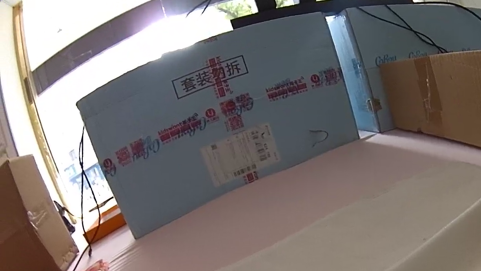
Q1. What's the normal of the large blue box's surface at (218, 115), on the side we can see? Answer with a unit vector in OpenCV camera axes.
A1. x=0.15, y=0.01, z=-0.99

